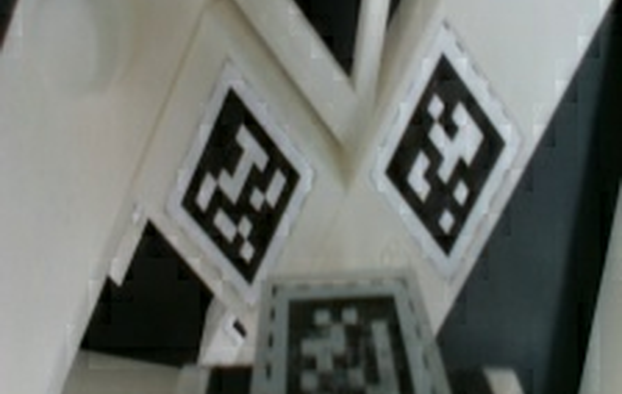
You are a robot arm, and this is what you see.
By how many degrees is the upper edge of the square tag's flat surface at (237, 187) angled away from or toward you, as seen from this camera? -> 19° toward
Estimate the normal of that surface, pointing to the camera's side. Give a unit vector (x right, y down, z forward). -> x=0.04, y=0.34, z=-0.94
